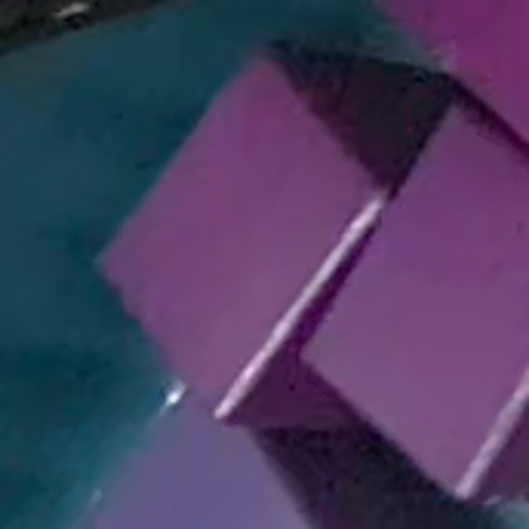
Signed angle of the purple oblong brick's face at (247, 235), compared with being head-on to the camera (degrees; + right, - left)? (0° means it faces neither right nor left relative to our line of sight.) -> -52
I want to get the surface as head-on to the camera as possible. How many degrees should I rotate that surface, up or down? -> Turn it down by 7 degrees.
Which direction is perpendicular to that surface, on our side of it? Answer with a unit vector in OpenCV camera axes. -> [-0.78, -0.06, -0.62]
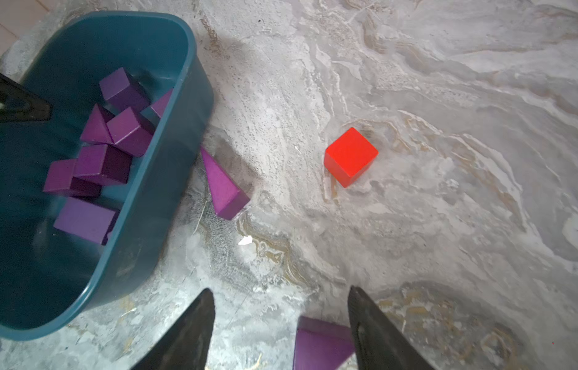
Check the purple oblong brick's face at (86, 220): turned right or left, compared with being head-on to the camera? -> Left.
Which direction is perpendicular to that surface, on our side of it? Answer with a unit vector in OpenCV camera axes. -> [-0.15, -0.29, -0.95]
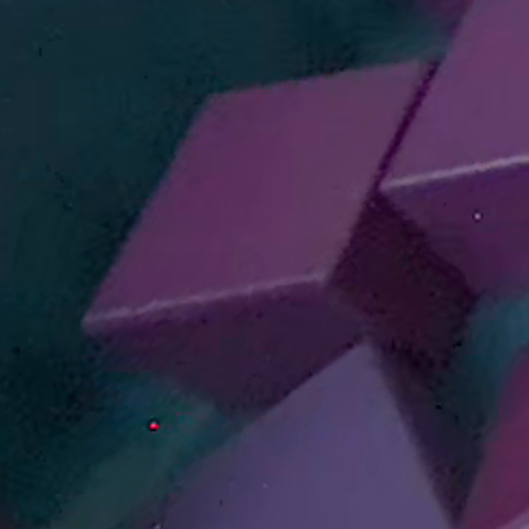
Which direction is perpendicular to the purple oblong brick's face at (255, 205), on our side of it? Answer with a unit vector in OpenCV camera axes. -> [-0.53, -0.49, -0.69]
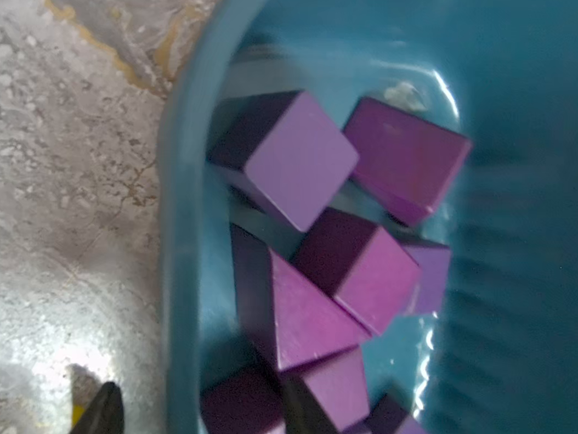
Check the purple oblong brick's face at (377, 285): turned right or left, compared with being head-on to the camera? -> Right.
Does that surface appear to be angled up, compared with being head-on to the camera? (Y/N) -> N
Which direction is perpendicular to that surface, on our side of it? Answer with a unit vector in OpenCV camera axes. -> [0.54, 0.22, -0.82]
